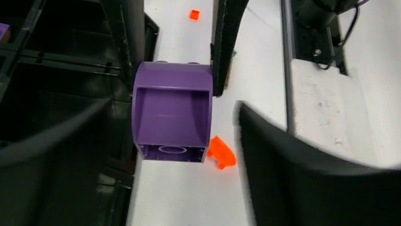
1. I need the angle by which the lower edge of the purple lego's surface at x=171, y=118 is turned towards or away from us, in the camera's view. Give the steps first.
Normal (right, down, forward): [0.00, 0.01, -1.00]
Result: away by 2 degrees
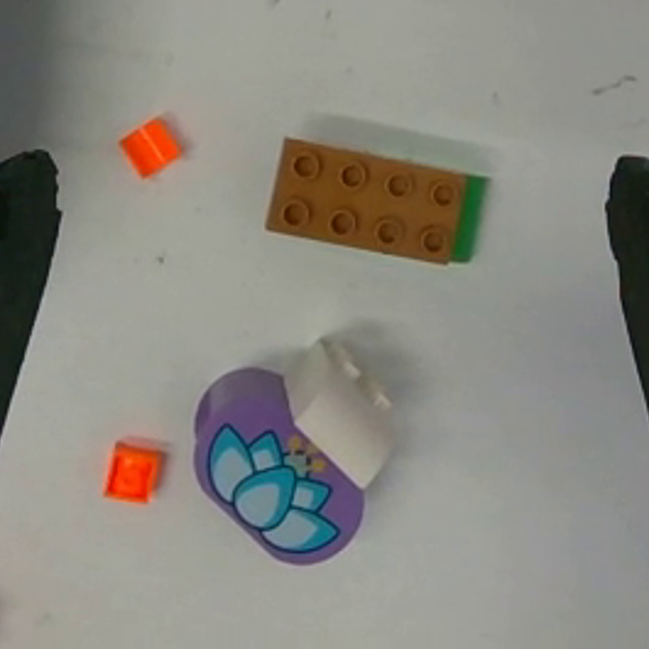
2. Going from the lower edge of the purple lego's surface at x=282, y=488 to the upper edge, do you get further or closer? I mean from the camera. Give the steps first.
Normal (right, down, forward): [0.12, 0.25, -0.96]
Result: closer
